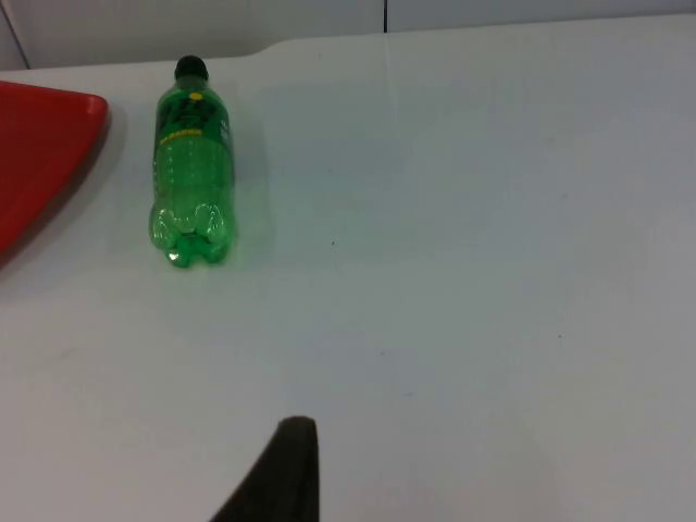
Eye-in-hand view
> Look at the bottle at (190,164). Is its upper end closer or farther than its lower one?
farther
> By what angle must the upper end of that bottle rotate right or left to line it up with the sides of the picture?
turn it 2 deg right
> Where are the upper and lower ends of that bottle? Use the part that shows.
(186,55) and (194,266)
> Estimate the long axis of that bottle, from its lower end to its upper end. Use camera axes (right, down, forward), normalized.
x=-0.15, y=-0.81, z=0.56
